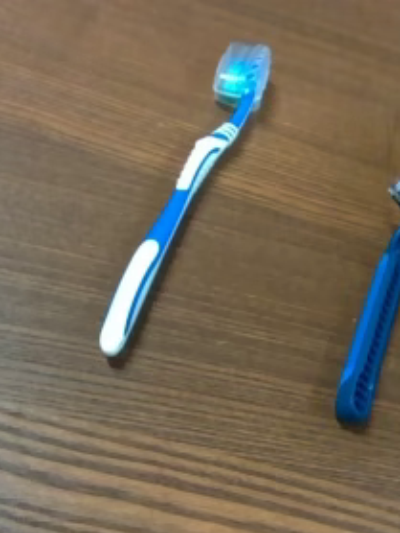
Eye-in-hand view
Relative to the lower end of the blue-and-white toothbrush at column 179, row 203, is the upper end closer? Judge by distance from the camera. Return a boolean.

False

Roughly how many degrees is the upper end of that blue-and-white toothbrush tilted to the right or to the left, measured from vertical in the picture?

28 deg right

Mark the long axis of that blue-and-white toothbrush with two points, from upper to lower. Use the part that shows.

column 264, row 45 and column 100, row 351

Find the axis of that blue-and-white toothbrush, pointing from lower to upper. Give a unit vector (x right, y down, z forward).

[0.32, -0.69, 0.65]

